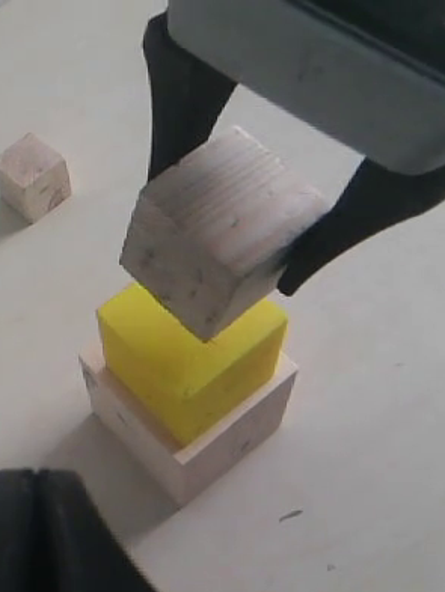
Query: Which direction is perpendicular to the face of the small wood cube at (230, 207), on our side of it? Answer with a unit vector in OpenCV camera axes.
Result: [0.22, -0.44, -0.87]
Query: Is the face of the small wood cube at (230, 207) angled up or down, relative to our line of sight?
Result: up
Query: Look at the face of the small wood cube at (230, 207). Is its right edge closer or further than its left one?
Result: further
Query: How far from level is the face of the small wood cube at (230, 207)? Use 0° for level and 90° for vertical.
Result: 11 degrees
